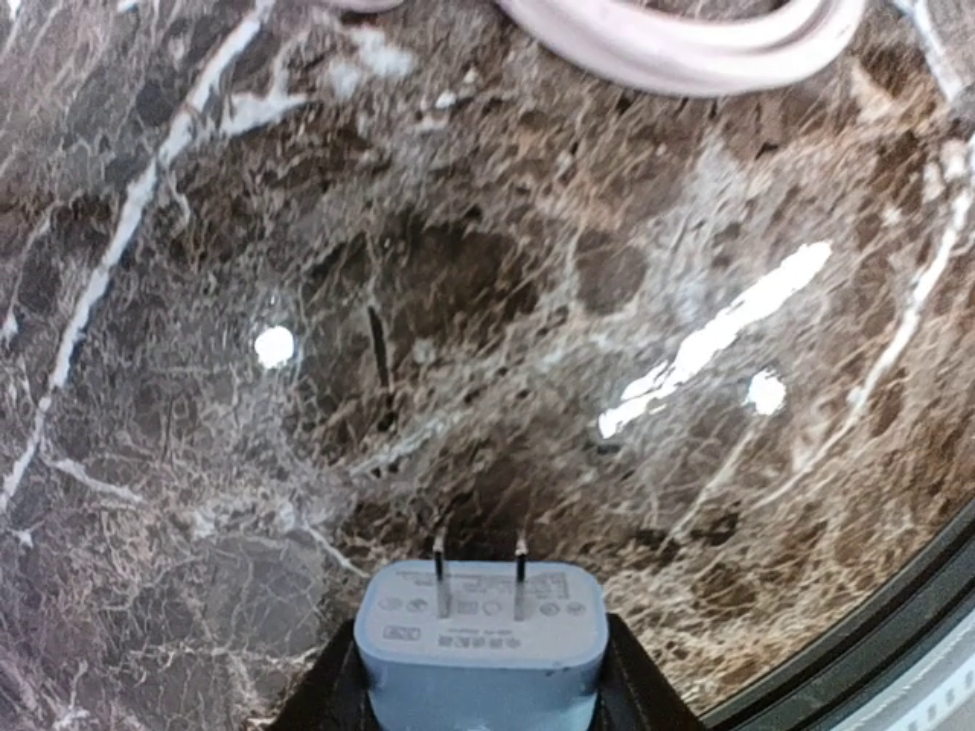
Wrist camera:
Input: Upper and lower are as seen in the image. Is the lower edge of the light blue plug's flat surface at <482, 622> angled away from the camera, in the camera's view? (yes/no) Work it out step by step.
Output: Normal (right, down, forward): (-0.01, -0.92, -0.38)
Result: No.
